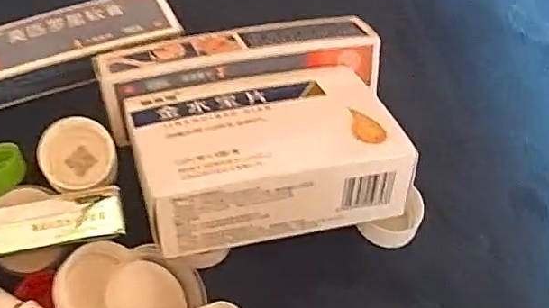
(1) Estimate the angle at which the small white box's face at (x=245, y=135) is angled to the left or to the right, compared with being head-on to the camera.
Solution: 2 degrees to the right
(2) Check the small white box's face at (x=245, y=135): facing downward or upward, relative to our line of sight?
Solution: upward
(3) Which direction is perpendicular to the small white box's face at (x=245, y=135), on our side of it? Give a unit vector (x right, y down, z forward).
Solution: x=0.06, y=-0.72, z=-0.69
